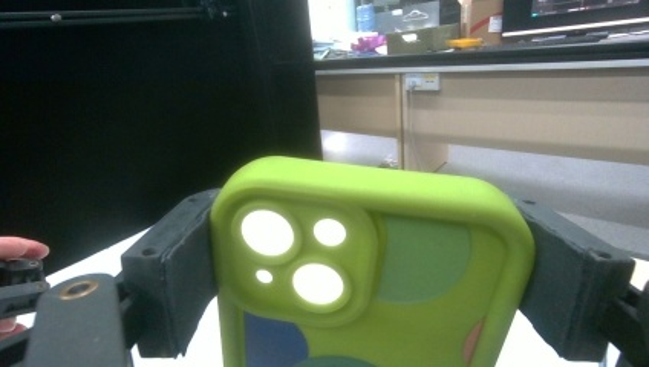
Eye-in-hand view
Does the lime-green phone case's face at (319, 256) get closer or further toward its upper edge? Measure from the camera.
Closer.
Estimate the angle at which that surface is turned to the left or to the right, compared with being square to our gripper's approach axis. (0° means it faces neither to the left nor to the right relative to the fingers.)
To the left by 6°.
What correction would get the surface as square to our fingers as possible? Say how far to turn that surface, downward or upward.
Turn it downward by 1°.
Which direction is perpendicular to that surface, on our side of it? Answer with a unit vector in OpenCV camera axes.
(-0.10, 0.28, -0.95)
